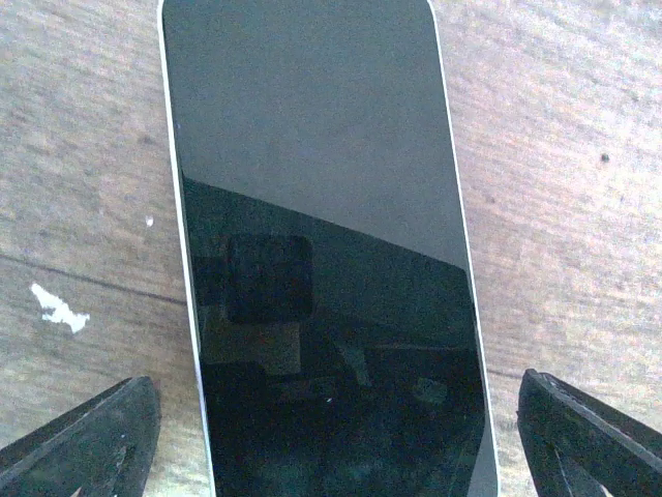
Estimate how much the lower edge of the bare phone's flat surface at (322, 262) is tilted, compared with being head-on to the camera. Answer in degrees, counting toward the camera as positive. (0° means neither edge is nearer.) 2
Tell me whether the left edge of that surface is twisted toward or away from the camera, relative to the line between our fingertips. toward
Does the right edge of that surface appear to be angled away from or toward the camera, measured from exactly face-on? away
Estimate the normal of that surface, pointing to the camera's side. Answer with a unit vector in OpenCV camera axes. [0.18, -0.07, -0.98]
